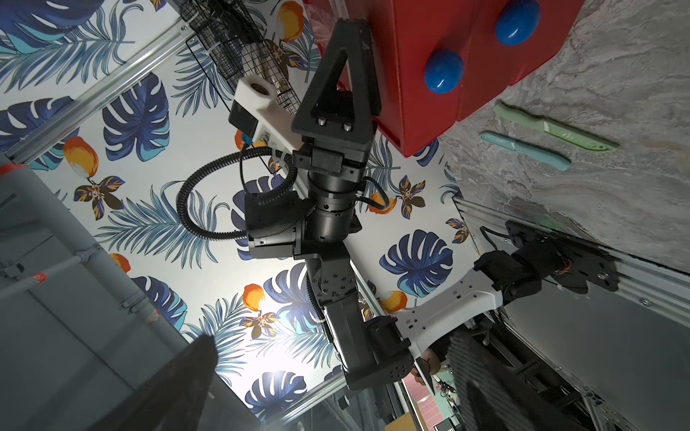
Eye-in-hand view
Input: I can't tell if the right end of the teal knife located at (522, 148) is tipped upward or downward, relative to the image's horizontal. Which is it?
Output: downward
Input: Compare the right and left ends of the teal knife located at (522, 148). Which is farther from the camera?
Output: the left end
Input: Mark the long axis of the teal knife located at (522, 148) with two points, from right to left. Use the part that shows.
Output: (570, 165) and (481, 133)
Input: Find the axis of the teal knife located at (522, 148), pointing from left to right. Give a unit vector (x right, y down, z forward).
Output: x=0.28, y=0.52, z=-0.80
